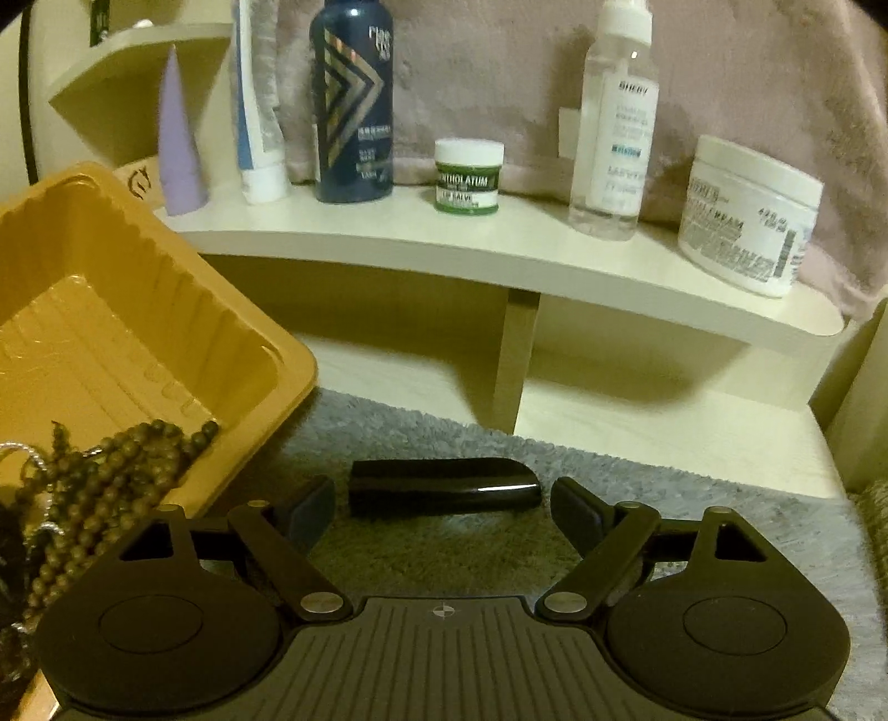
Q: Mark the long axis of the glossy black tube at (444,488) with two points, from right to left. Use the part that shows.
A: (541,482) and (347,489)
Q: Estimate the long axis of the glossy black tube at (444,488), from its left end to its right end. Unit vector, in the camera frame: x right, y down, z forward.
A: (1.00, -0.04, 0.01)
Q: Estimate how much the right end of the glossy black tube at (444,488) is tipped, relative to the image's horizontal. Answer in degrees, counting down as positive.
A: -2
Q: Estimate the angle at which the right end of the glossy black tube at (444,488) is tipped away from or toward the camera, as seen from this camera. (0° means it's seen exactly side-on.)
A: 0°
